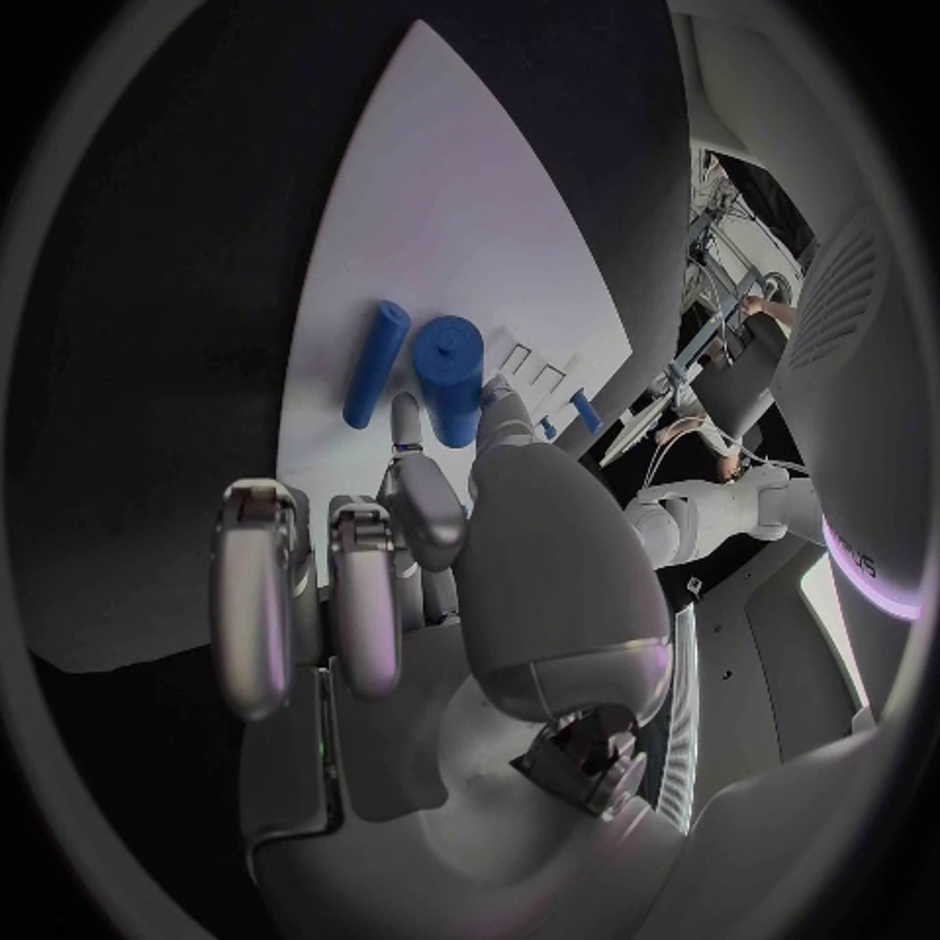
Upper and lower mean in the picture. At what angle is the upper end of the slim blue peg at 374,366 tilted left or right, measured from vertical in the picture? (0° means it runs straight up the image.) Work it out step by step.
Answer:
Ends: upper 399,306; lower 351,426
Result: Right by 22°
